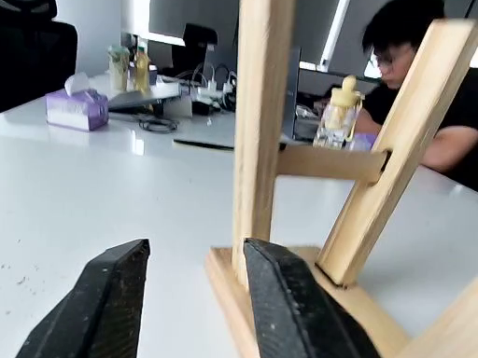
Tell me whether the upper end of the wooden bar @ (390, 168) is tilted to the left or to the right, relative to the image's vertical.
right
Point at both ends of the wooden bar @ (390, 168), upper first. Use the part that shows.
(462, 19) and (330, 280)
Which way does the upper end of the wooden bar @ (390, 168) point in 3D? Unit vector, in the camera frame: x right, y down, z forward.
x=0.29, y=-0.94, z=-0.20
